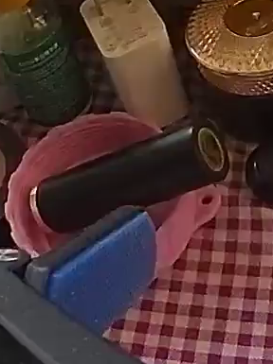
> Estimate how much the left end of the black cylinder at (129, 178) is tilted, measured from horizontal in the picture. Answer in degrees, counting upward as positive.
-21
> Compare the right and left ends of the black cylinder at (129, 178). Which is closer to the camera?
right
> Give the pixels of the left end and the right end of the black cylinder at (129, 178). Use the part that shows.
(34, 215) and (224, 141)
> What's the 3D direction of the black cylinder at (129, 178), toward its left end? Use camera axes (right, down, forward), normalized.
(-0.77, 0.30, 0.55)
